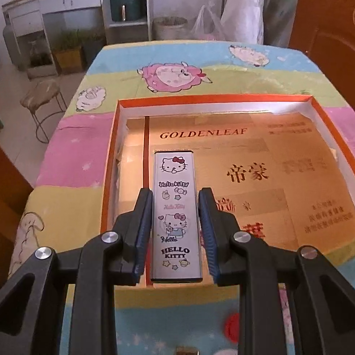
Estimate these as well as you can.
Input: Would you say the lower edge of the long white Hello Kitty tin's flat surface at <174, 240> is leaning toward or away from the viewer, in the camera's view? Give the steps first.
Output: Normal (right, down, forward): [-0.02, -0.43, -0.90]
Result: toward
